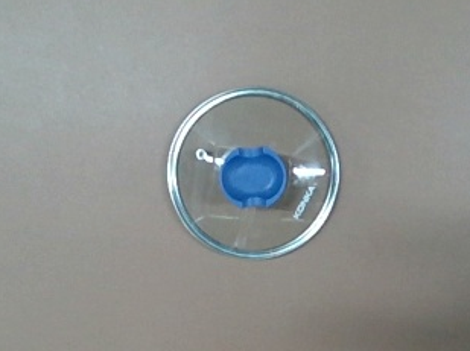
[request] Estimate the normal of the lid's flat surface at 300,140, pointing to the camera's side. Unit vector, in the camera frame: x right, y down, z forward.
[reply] x=-0.05, y=0.04, z=-1.00
